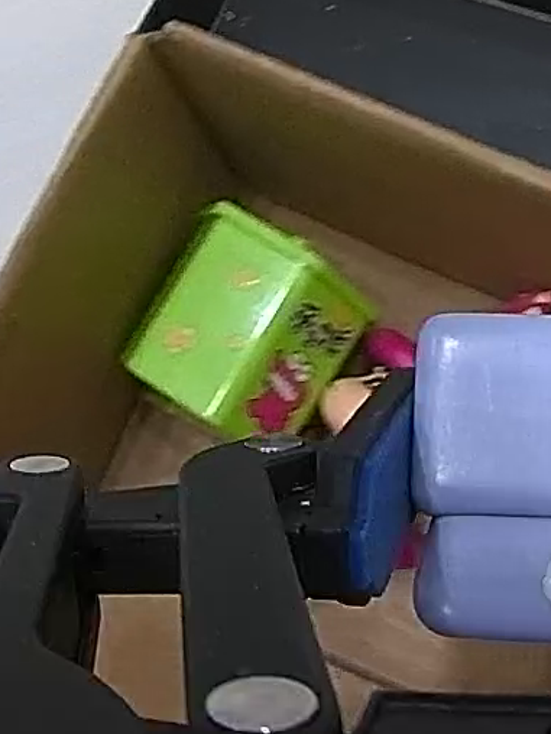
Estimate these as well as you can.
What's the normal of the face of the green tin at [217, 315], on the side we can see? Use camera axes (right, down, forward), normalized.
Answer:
[-0.24, -0.17, -0.96]
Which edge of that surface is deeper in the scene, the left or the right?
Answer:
The left edge.
